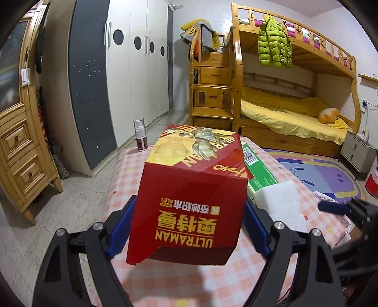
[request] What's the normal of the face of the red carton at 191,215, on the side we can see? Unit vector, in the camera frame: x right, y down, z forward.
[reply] (0.02, -0.26, -0.97)
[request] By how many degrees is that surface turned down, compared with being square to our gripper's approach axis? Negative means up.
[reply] -28
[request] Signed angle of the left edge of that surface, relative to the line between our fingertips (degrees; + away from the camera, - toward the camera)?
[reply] 0
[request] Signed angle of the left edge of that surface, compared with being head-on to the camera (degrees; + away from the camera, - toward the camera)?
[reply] -2
